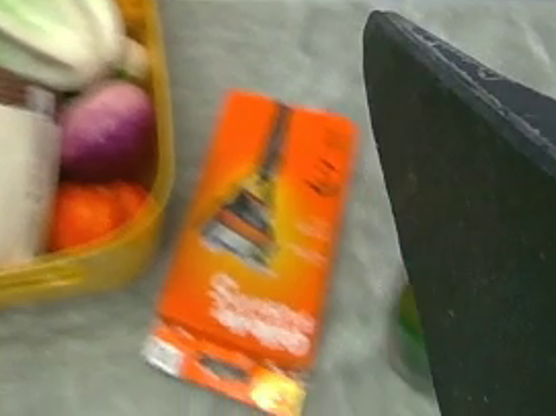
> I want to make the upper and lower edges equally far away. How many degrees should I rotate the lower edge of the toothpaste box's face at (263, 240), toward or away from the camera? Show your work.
Normal (right, down, forward): x=0.10, y=-0.39, z=-0.92
Result: Turn it away from the camera by 21°.
